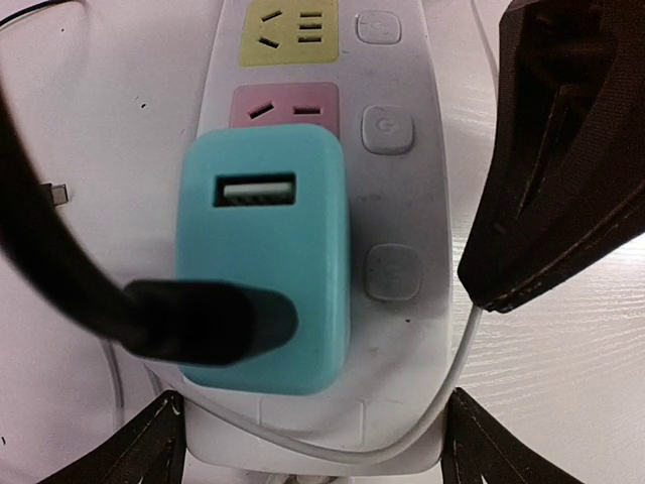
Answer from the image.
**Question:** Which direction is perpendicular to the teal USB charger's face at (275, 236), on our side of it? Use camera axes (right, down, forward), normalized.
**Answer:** (-0.03, -0.17, -0.99)

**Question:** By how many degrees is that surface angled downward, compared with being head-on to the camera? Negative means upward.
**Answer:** -11

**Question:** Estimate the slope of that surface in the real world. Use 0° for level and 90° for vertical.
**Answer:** 7°

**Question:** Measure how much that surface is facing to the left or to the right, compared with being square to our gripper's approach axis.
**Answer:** 4° left

